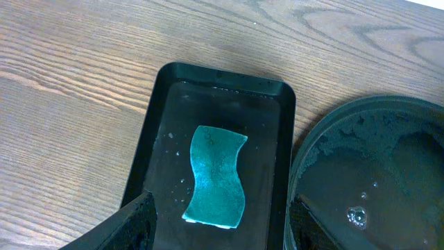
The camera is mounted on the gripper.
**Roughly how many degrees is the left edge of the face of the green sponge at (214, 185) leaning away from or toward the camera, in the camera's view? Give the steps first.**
Normal (right, down, forward): [0.03, -0.31, -0.95]
Result: 0 degrees

